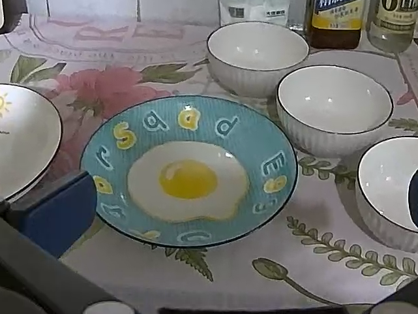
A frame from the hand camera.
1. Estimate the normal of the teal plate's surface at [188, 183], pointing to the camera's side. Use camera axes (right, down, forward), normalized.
[0.01, -0.73, -0.69]
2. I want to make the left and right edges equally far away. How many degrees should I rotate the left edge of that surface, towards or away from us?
Turn it towards us by 2 degrees.
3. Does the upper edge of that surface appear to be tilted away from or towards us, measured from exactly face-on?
Away from us.
